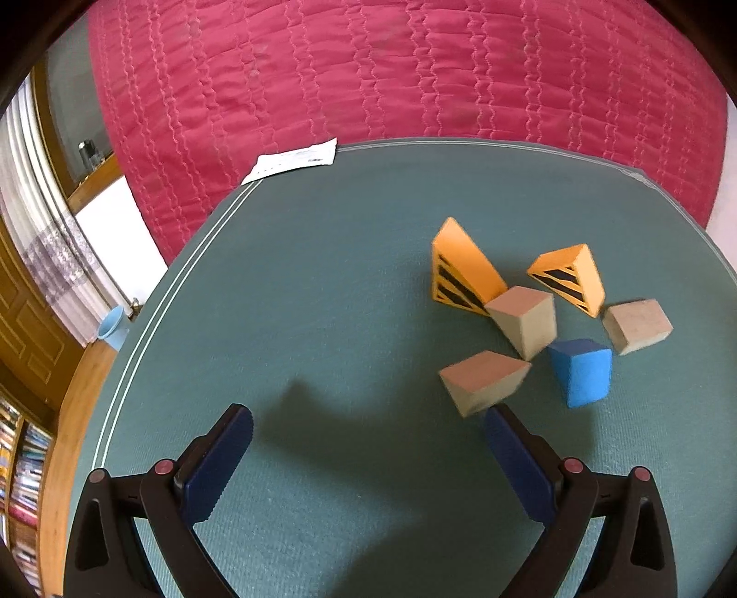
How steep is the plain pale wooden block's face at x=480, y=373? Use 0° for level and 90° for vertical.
34°
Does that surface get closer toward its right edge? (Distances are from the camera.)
Yes
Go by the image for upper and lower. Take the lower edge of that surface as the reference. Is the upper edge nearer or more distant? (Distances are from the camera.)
More distant
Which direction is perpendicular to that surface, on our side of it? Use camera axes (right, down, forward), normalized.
(-0.33, -0.92, -0.21)
